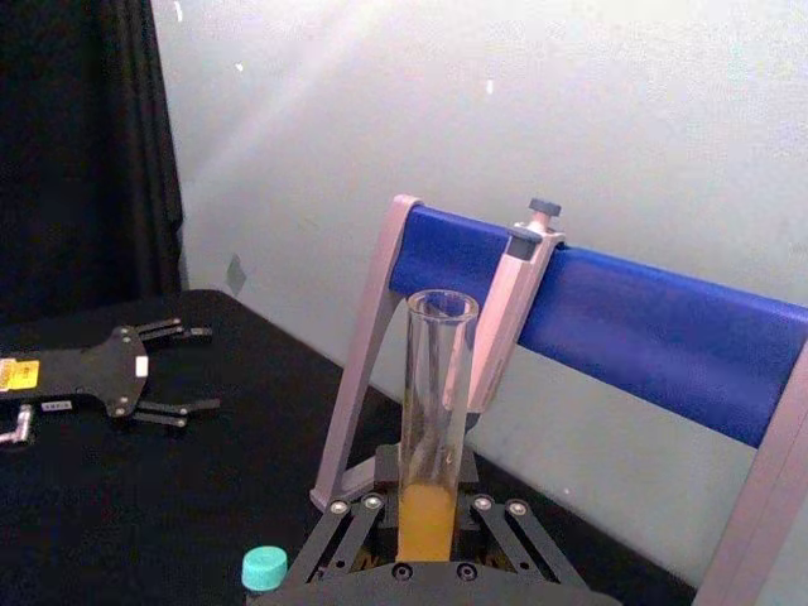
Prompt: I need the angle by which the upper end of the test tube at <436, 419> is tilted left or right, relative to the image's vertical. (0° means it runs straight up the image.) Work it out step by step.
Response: Ends: upper <451, 291>; lower <418, 563>
Result: Right by 7°.

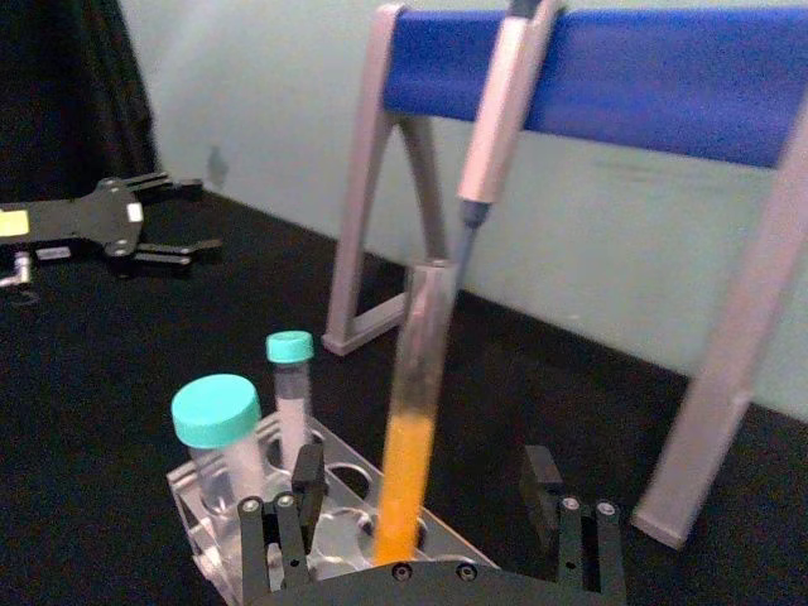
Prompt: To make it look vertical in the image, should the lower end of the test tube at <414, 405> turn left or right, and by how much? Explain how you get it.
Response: Ends: lower <391, 567>; upper <434, 259>
Result: Turn it right by 8°.

